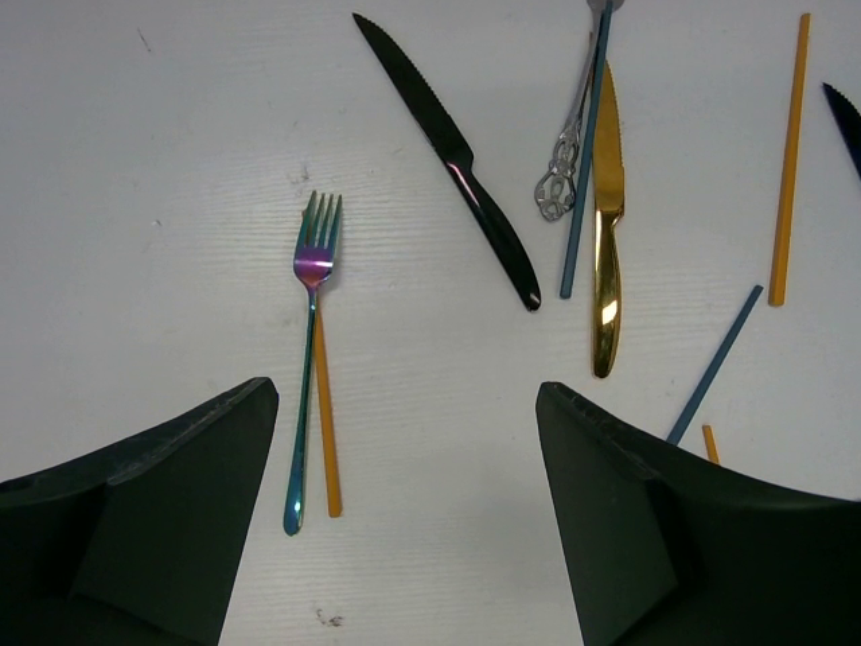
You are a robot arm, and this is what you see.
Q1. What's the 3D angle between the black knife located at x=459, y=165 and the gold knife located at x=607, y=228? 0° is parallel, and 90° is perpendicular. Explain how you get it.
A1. Ends: upper x=365, y=5; lower x=542, y=305
Axis, lower to upper (right, down, forward): [-0.50, -0.86, 0.03]
Other ends: upper x=608, y=64; lower x=605, y=377
Other axis, lower to upper: [0.02, -1.00, 0.03]
Result: 31 degrees

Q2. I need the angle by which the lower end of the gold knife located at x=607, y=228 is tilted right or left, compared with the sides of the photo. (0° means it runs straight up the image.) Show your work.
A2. Ends: lower x=605, y=377; upper x=608, y=64
Result: 1 degree left

